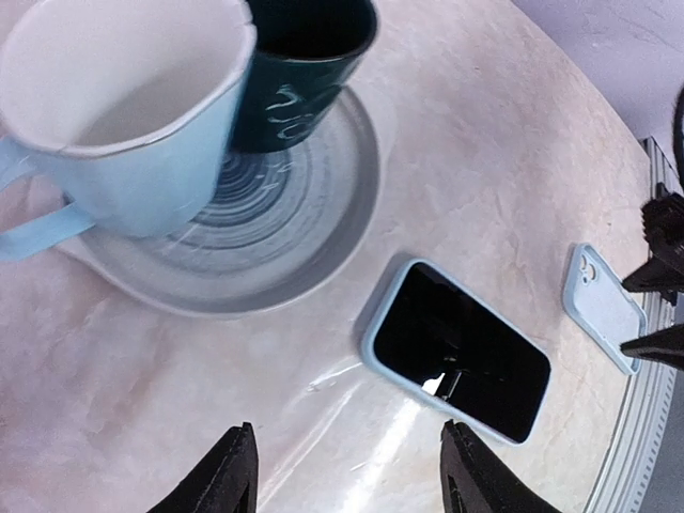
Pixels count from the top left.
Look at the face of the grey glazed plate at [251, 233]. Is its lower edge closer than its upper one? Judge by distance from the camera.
yes
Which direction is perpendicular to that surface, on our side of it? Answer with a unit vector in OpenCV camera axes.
[0.35, -0.24, -0.91]
